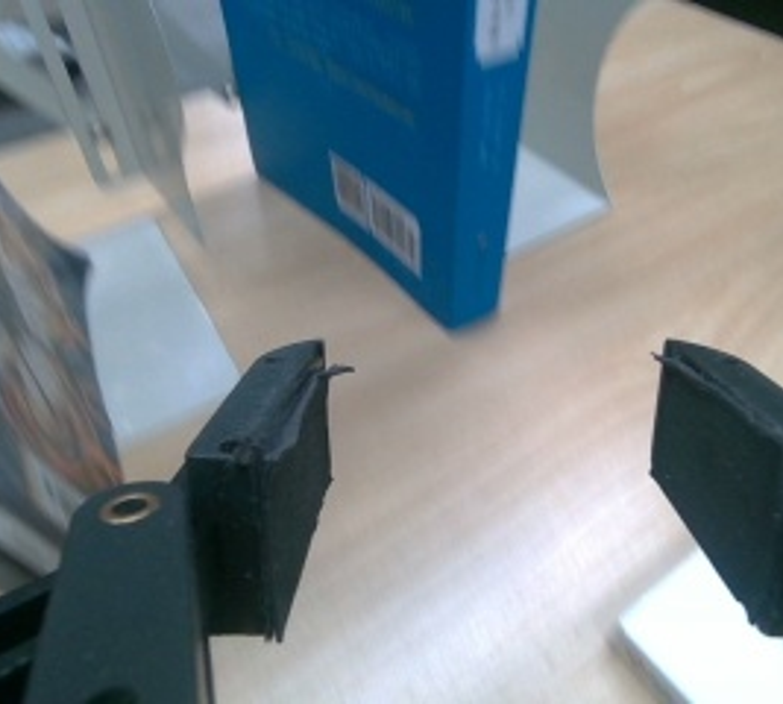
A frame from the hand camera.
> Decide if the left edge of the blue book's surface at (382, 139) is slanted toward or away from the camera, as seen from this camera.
Away from the camera
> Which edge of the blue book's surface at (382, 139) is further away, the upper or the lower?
The lower edge
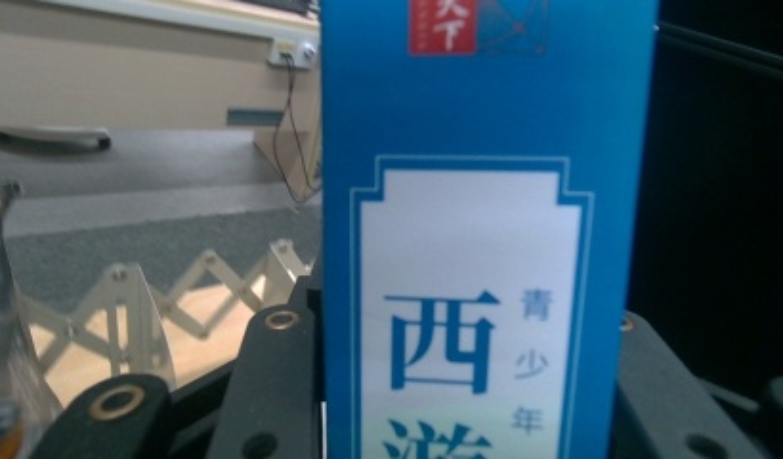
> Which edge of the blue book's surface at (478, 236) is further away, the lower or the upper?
The lower edge
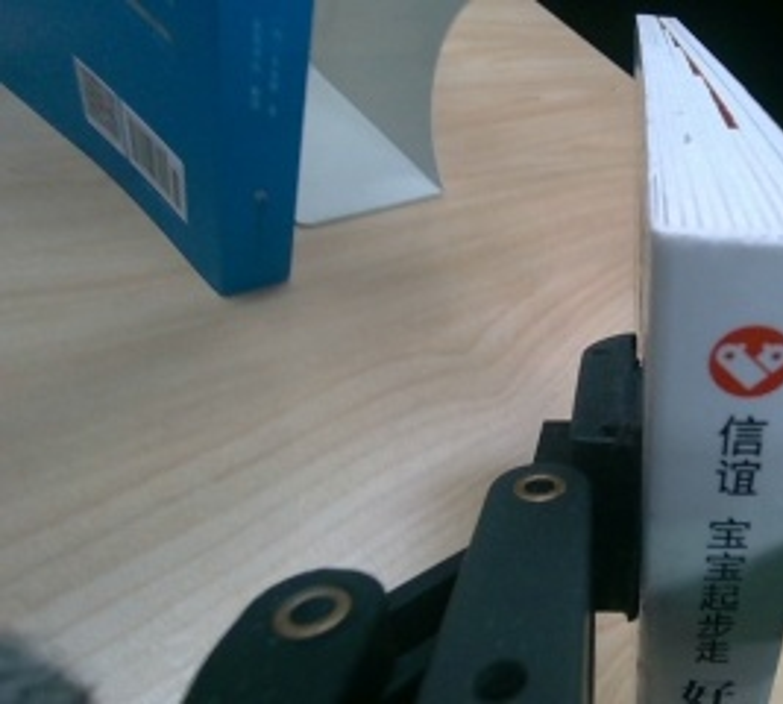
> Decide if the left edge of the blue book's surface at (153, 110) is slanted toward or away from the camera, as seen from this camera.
Away from the camera
